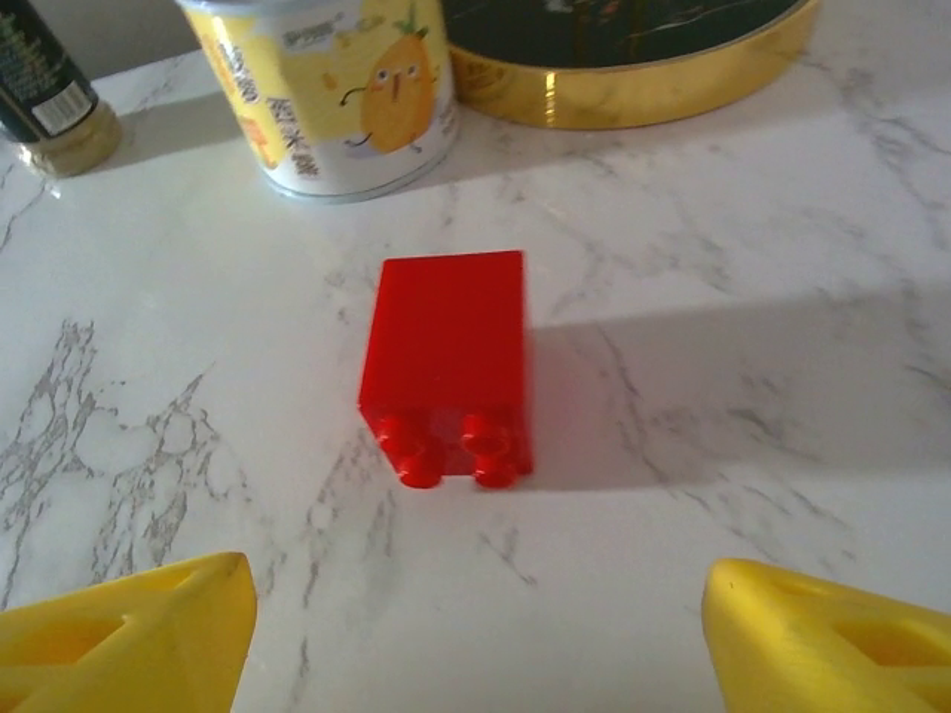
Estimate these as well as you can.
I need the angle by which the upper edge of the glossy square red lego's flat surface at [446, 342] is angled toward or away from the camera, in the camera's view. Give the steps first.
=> Normal (right, down, forward): [-0.11, -0.55, -0.82]
Result: Away by 36°
